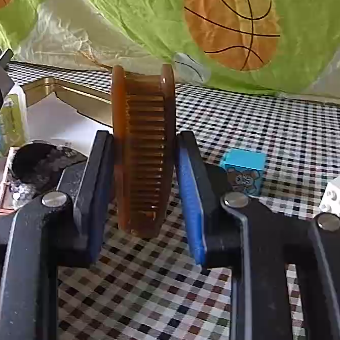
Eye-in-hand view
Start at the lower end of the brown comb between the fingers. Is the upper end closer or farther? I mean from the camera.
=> closer
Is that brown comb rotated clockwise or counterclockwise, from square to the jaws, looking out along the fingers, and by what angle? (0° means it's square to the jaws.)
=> 1 degree counterclockwise
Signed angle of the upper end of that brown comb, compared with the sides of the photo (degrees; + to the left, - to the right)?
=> 0
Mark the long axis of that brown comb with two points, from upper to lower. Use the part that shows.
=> x=143, y=64 and x=144, y=238
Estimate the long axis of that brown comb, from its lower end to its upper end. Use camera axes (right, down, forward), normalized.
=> (0.02, -0.88, -0.47)
